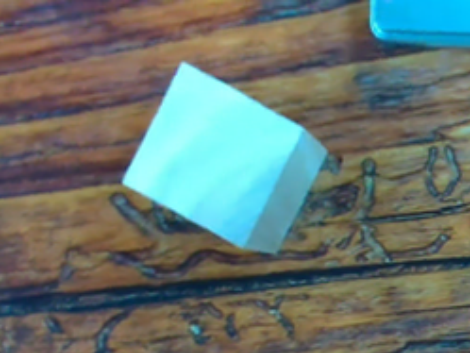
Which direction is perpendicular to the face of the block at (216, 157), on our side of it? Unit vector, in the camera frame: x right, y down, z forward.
[-0.27, -0.12, -0.95]
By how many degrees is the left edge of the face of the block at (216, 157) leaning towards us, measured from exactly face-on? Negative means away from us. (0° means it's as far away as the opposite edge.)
-17
